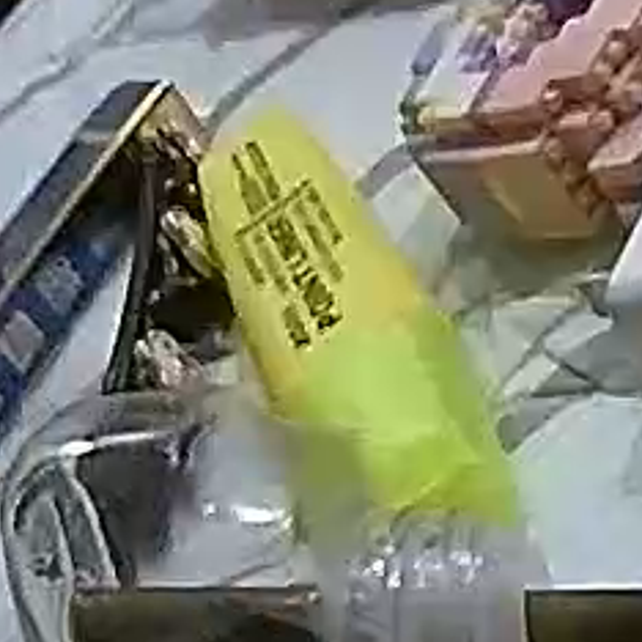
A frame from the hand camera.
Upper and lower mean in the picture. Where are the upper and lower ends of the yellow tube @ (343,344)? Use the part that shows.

(238,124) and (461,559)

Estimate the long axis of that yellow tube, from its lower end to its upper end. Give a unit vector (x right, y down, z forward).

(-0.24, -0.46, 0.85)

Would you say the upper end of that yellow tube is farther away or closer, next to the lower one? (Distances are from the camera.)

farther away

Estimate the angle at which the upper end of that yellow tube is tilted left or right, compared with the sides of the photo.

left by 27°

